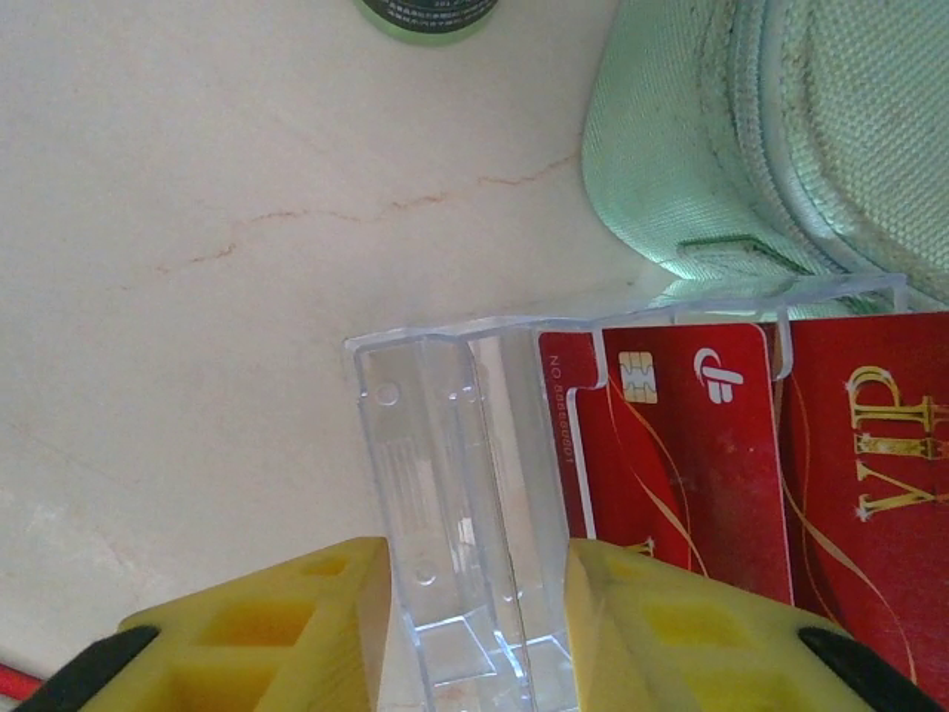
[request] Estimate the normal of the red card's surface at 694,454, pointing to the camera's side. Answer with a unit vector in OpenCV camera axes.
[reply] (-0.72, 0.23, -0.66)
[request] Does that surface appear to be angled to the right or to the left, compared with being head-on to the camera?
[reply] Left.
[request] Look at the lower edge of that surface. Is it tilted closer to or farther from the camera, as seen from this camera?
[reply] Farther.
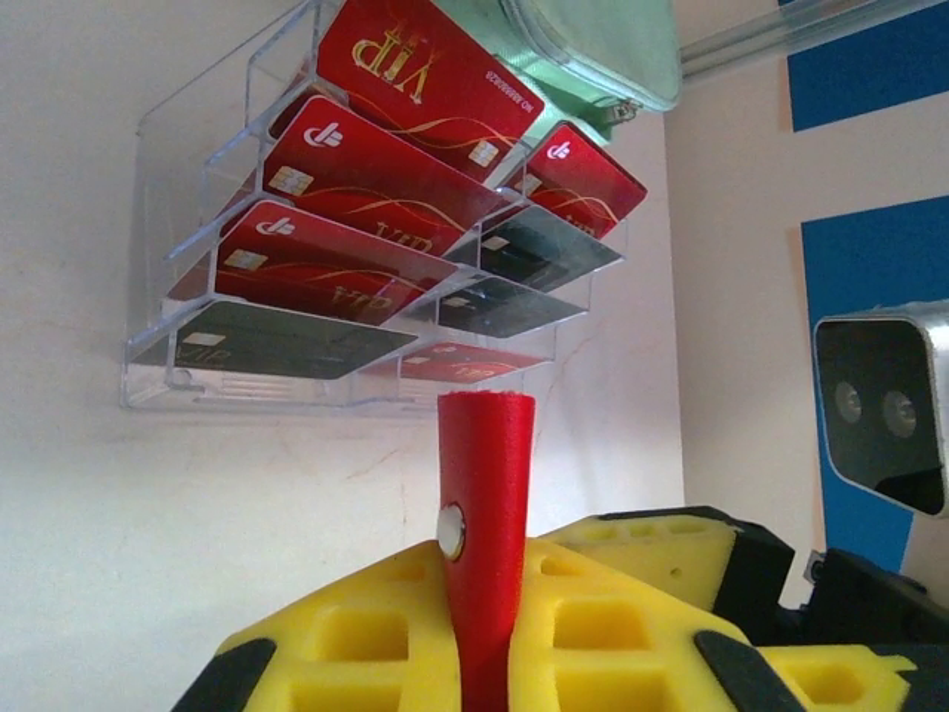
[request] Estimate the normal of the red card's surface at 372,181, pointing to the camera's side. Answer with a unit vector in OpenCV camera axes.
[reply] (0.41, 0.82, -0.39)
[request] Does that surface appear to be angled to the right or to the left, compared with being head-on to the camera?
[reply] Right.
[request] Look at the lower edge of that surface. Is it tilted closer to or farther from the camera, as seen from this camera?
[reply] Farther.
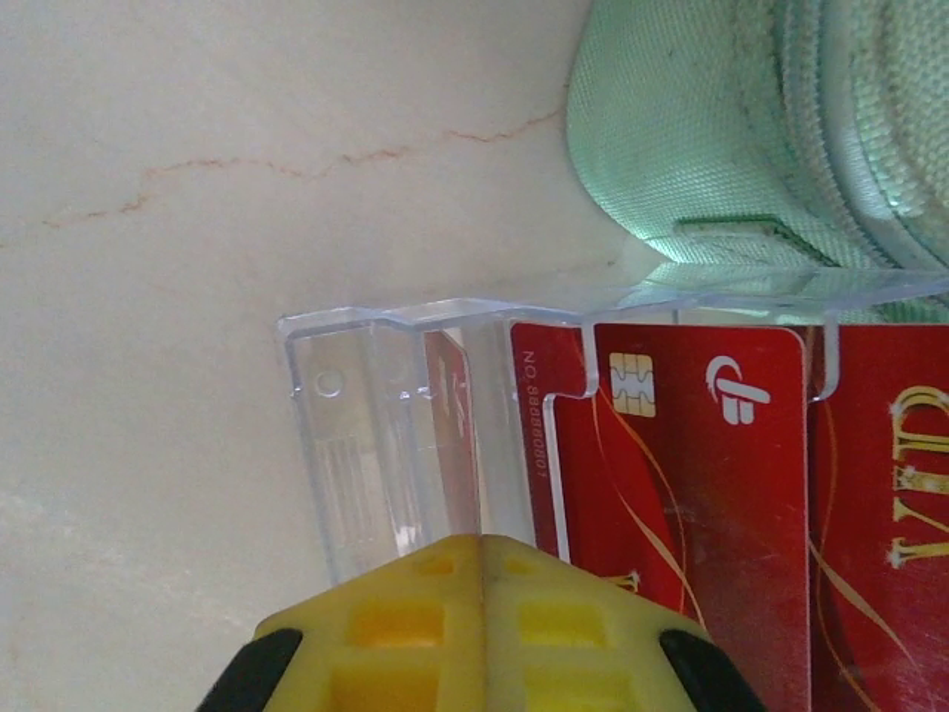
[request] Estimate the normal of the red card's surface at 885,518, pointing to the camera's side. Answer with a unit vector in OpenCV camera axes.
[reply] (-0.63, 0.23, -0.74)
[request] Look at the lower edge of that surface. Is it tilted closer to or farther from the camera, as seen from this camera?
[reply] Farther.
